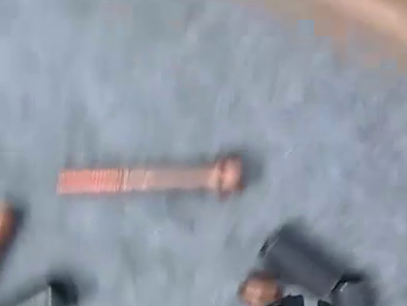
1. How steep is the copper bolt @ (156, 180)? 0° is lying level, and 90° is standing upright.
1°
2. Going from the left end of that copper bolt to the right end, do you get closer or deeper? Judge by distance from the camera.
closer
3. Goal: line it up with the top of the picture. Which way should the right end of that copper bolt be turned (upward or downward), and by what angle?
turn it 2° downward
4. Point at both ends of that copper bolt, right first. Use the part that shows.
(243, 176) and (56, 183)
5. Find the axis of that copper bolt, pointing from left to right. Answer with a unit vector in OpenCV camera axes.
x=0.98, y=-0.06, z=-0.17
